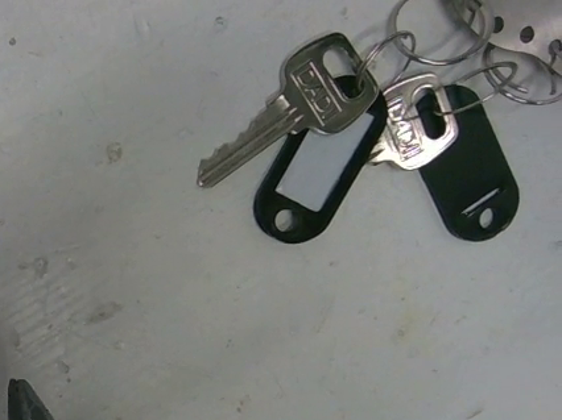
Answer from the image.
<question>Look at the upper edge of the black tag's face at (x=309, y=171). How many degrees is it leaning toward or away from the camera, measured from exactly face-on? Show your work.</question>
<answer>Normal (right, down, forward): (0.46, 0.00, -0.89)
Result: away by 4°</answer>
